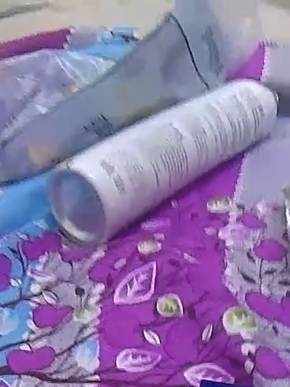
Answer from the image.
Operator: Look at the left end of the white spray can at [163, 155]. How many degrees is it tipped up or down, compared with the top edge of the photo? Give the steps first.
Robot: Ends: left [58, 225]; right [275, 96]
Result: down by 31°
